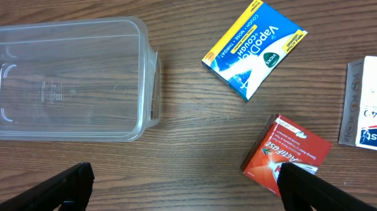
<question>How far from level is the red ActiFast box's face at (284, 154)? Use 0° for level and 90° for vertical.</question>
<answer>2 degrees</answer>
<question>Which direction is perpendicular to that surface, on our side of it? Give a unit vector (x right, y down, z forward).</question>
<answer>[-0.17, -0.06, -0.98]</answer>
